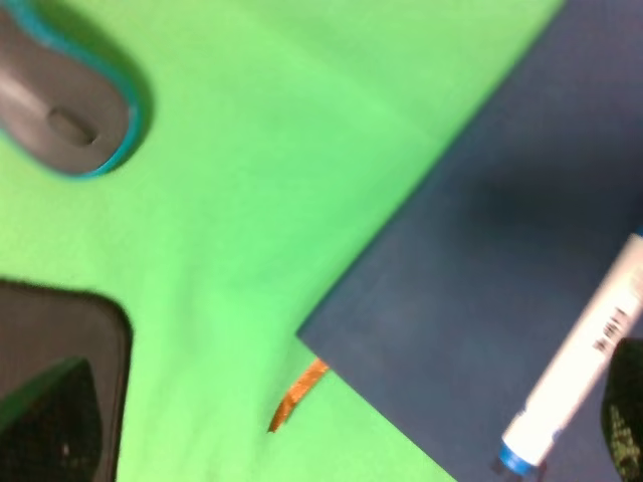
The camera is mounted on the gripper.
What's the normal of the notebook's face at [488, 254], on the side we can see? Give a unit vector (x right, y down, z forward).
[-0.16, 0.06, -0.99]
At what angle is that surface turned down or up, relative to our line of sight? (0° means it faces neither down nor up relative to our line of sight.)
Down by 5°
